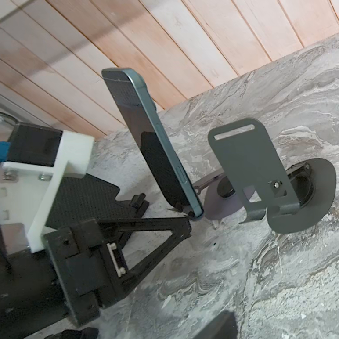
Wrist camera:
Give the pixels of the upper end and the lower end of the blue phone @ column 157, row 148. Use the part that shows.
column 115, row 66 and column 193, row 221
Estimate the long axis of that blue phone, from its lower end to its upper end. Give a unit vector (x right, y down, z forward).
(-0.40, -0.87, -0.29)
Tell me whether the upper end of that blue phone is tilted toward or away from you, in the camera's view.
Toward
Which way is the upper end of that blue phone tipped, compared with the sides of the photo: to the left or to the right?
Left
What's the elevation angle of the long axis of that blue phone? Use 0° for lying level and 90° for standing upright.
64°
